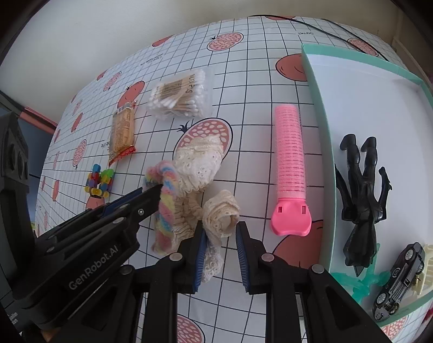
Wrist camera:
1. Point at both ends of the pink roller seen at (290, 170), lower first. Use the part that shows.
(291, 236) and (283, 104)
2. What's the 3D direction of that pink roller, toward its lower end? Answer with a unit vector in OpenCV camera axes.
(-0.09, 0.94, -0.34)
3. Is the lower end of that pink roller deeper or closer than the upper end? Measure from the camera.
Closer.
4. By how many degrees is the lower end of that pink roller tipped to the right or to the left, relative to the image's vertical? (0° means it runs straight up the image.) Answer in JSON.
{"direction": "right", "degrees": 3}
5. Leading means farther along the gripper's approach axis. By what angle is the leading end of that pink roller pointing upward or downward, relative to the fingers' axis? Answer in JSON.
{"direction": "up", "degrees": 59}
